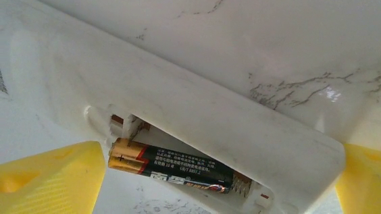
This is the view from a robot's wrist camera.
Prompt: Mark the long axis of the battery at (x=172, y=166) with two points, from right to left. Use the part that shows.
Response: (x=233, y=181) and (x=109, y=151)

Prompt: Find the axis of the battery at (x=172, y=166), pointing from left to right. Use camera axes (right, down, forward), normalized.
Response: [0.97, 0.24, -0.04]

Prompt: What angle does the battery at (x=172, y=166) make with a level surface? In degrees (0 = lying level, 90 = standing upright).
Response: 12°

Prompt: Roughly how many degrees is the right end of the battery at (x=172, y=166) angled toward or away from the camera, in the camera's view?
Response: toward by 3°

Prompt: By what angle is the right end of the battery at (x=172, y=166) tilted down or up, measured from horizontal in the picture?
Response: down by 14°

